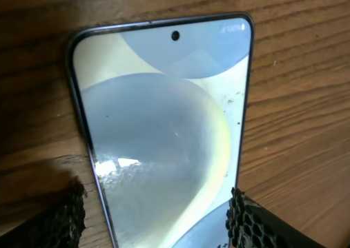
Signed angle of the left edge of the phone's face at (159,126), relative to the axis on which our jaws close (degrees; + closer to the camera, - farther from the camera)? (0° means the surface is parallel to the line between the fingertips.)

24

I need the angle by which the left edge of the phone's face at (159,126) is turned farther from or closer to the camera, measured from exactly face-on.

26 degrees closer to the camera

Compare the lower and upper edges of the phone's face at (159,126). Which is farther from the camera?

the lower edge

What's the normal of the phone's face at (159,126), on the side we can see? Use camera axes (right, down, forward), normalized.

(0.46, 0.39, -0.80)

